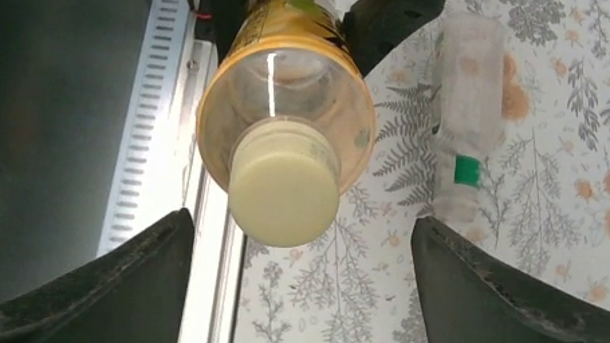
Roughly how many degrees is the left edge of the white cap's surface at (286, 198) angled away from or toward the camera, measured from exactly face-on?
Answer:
1 degree toward
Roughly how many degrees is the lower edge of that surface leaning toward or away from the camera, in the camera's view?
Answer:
30 degrees away
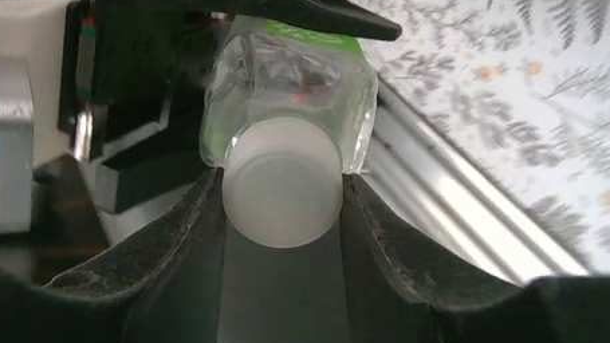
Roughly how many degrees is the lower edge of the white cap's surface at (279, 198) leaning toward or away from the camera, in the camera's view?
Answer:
27 degrees away
